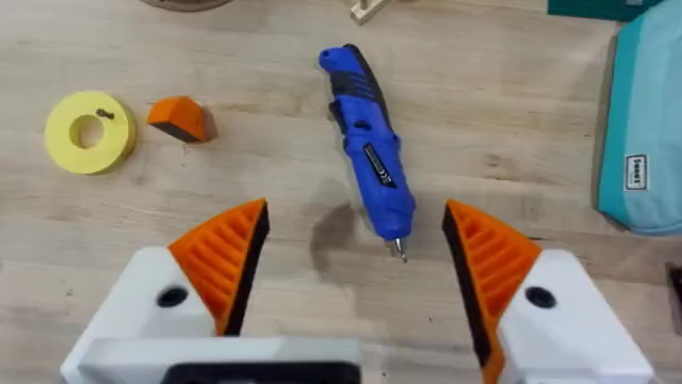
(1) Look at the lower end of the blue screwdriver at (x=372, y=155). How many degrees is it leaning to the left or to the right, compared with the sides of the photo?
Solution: right by 16°
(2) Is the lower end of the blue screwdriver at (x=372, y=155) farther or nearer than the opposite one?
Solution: nearer
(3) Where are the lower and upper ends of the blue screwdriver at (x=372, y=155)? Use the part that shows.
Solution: (x=403, y=262) and (x=341, y=44)
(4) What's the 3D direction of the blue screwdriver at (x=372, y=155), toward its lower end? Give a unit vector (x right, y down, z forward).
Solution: (0.26, 0.96, -0.13)
